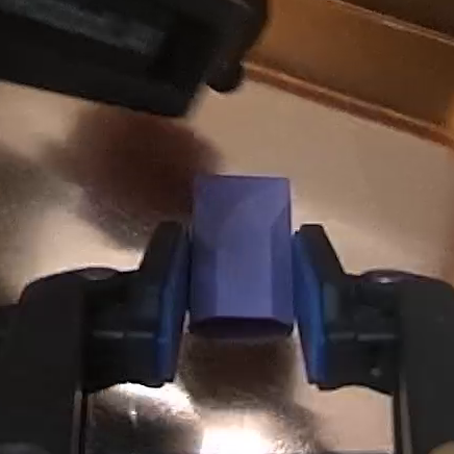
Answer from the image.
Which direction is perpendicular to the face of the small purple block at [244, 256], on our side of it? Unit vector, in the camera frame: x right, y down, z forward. [0.01, -0.44, -0.90]
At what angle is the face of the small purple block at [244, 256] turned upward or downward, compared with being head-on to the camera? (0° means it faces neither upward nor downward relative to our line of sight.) upward by 24 degrees
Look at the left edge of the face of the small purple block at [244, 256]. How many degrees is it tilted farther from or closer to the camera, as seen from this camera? closer to the camera by 1 degree
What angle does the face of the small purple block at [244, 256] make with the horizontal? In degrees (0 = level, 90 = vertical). 2 degrees
